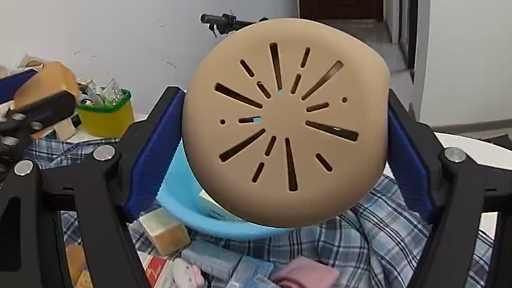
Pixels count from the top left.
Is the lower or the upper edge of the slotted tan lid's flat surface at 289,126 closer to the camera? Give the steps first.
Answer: Normal (right, down, forward): x=-0.21, y=-0.09, z=-0.97
Result: Lower.
